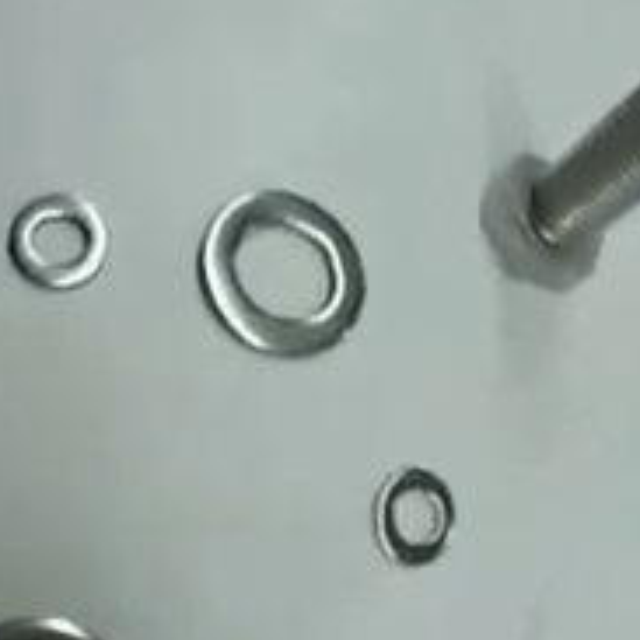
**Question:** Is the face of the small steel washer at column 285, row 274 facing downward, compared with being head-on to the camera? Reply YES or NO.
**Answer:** NO

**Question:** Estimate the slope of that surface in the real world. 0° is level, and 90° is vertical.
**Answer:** 0 deg

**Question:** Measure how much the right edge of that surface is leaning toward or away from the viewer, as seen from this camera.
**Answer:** 21 deg away from the viewer

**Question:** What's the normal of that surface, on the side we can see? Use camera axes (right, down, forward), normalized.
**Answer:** x=0.38, y=-0.33, z=-0.86

